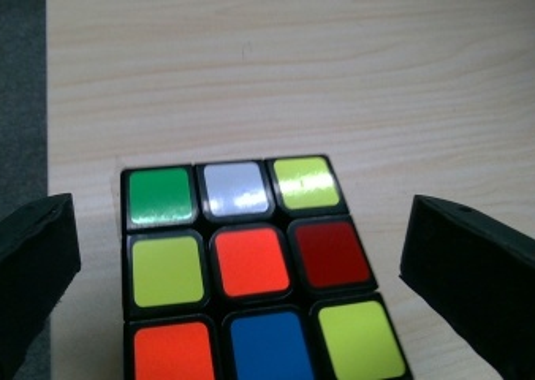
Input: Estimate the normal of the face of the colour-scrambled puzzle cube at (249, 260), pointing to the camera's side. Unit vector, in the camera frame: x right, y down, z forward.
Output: [0.21, -0.51, -0.83]
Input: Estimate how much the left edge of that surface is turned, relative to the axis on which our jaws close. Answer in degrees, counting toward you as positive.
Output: 4
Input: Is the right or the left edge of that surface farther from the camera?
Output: the right edge
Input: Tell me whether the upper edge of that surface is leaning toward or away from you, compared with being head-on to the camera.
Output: away from me
